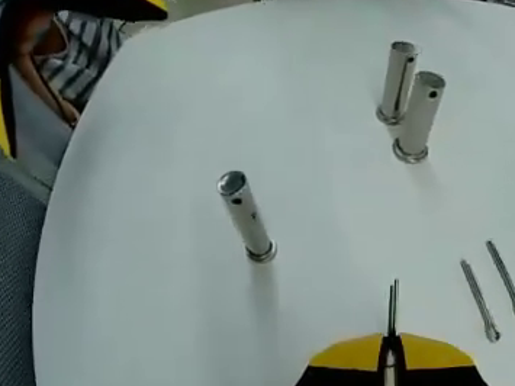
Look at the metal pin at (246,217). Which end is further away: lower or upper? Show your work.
Ends: upper (227,173); lower (267,261)
Axis, lower to upper (right, down, forward): [-0.22, -0.61, -0.76]
Result: lower
